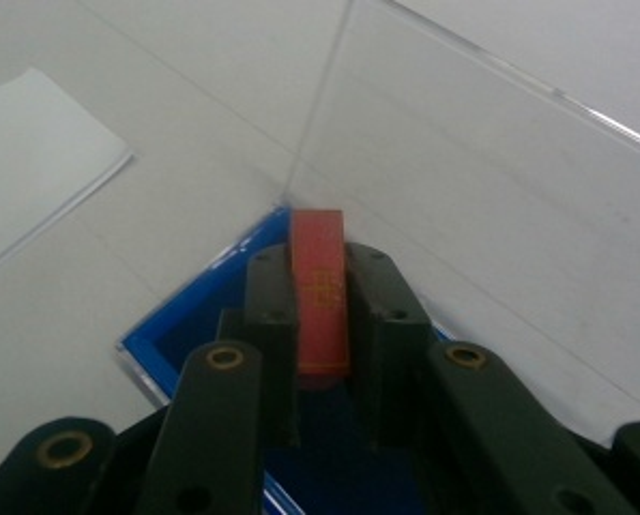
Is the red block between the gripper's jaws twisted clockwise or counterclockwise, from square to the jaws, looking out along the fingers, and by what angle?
1 deg counterclockwise
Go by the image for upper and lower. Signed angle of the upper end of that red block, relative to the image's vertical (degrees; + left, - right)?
3
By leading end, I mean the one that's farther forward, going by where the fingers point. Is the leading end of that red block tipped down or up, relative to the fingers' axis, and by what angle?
48 deg up
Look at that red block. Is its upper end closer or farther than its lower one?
Farther
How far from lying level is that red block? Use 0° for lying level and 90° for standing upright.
3 deg
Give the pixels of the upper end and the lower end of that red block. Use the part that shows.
(314, 208) and (325, 388)
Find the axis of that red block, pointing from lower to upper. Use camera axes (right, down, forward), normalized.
[-0.06, -0.91, 0.41]
